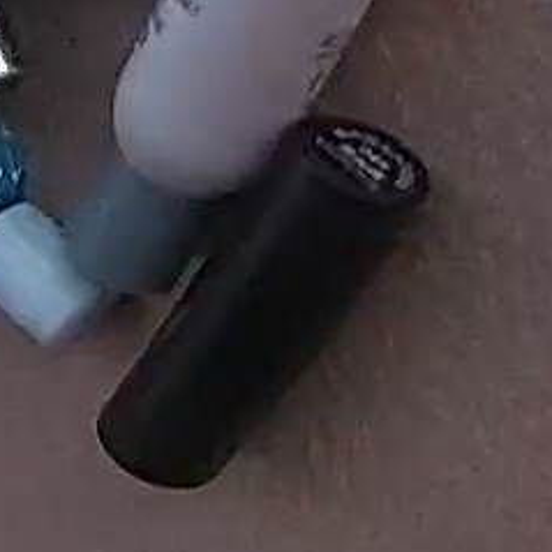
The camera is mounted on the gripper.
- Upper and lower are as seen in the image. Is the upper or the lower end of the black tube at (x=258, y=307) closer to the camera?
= the upper end
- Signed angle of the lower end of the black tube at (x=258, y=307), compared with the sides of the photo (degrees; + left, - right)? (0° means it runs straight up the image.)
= 34
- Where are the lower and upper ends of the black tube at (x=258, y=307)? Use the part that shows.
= (x=134, y=480) and (x=373, y=125)
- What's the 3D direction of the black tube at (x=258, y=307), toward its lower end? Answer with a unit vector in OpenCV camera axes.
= x=-0.42, y=0.73, z=0.53
